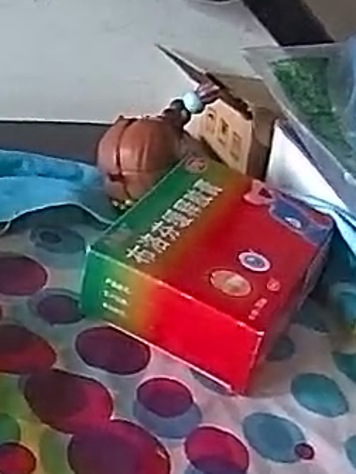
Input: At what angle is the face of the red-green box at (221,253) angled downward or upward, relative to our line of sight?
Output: 58° upward.
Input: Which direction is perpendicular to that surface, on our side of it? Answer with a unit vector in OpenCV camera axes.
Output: x=0.19, y=-0.84, z=-0.51
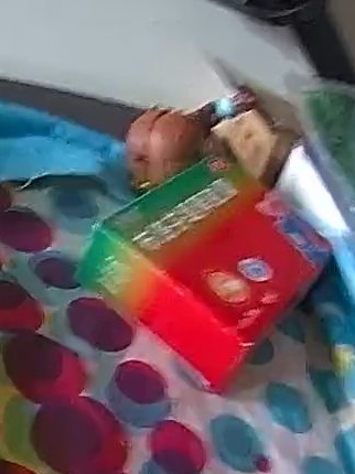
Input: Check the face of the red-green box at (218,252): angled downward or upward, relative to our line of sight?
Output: Upward.
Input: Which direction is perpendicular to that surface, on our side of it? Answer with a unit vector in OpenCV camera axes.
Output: x=0.36, y=-0.75, z=-0.56
